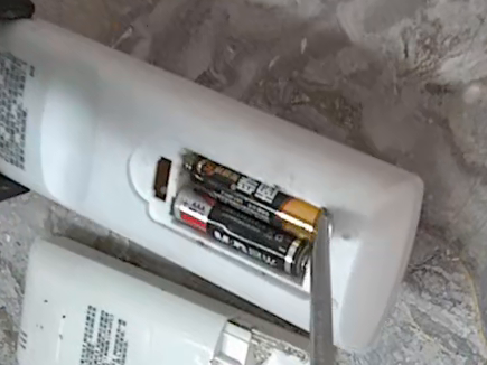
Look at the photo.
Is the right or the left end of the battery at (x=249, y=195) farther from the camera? Left.
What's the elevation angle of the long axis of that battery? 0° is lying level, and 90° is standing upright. 6°.
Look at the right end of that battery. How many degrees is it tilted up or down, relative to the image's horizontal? 25° down.
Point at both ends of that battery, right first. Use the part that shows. (x=317, y=227) and (x=178, y=162)
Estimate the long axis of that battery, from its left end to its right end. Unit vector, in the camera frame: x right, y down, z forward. [0.85, 0.36, -0.38]
